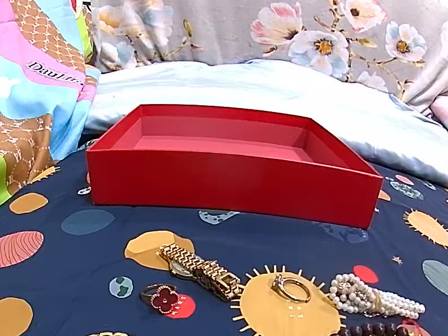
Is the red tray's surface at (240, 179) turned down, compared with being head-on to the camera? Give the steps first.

Normal (right, down, forward): (0.03, 0.34, -0.94)
Result: Yes

